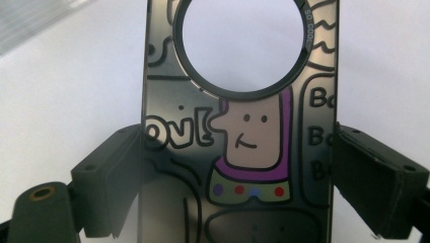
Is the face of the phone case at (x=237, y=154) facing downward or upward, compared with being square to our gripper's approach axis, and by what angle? Upward by 16 degrees.
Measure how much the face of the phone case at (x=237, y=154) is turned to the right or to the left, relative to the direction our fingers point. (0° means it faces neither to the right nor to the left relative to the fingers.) To the left by 1 degree.
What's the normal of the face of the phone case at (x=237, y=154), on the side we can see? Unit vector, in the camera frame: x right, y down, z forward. [-0.02, 0.02, -1.00]
